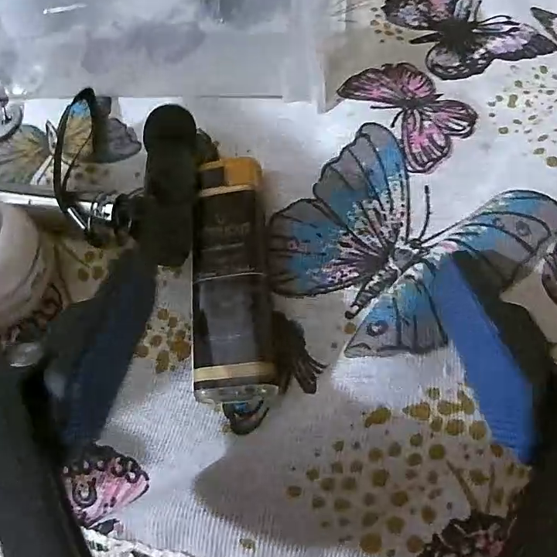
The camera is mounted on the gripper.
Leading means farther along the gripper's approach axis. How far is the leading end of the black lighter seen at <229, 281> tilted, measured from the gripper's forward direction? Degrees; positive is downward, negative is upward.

-33

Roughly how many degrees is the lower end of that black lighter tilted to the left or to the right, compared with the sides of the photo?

1° to the right

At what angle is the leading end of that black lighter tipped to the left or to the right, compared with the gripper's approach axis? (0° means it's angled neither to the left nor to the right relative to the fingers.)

6° to the left

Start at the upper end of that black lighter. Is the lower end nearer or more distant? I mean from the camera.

nearer

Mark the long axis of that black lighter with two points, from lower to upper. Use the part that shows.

<232, 404> and <229, 157>

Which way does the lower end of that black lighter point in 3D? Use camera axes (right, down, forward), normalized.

x=0.06, y=0.90, z=-0.43

